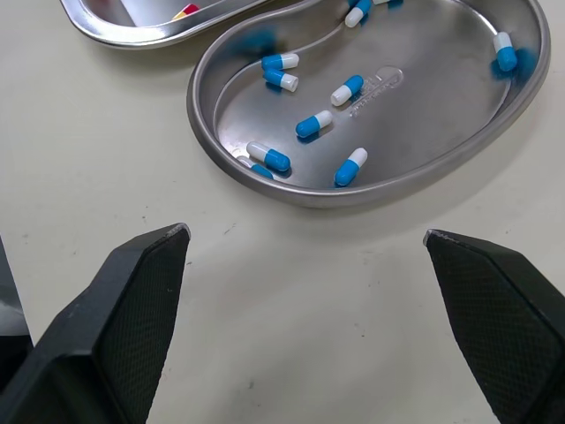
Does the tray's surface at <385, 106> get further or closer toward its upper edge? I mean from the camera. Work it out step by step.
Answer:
Normal (right, down, forward): [-0.05, -0.39, -0.92]
Result: further
